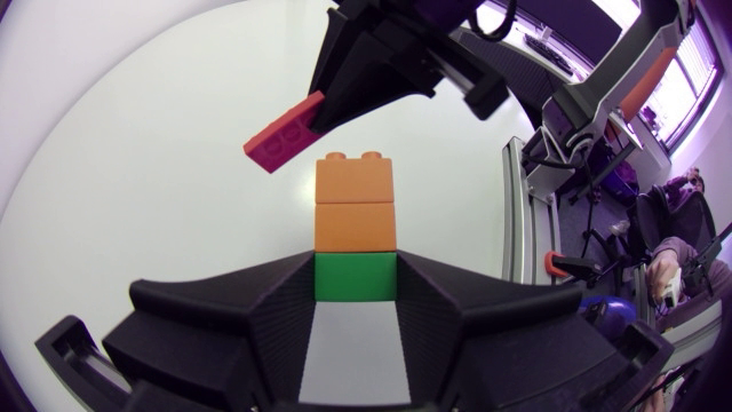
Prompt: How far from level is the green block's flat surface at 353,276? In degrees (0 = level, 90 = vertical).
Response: 22 deg

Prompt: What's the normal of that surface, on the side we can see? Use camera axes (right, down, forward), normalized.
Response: x=0.03, y=-0.16, z=-0.99

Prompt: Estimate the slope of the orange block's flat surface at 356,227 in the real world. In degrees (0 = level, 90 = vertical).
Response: 20 deg

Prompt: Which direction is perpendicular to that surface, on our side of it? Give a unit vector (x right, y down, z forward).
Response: x=0.03, y=-0.21, z=-0.98

